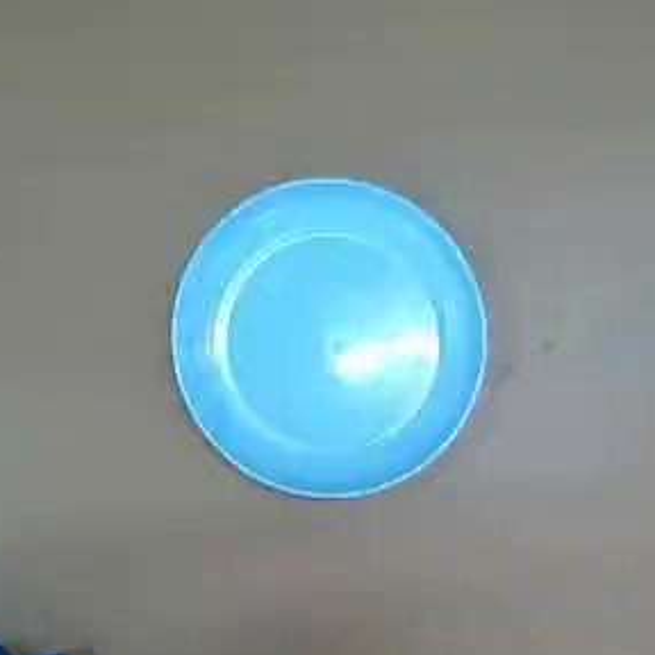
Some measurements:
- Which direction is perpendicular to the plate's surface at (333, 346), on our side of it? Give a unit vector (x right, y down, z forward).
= x=-0.09, y=-0.13, z=-0.99
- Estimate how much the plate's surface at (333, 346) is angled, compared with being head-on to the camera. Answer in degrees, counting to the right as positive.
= -5
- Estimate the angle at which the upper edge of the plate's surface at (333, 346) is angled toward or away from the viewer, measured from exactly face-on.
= 6° away
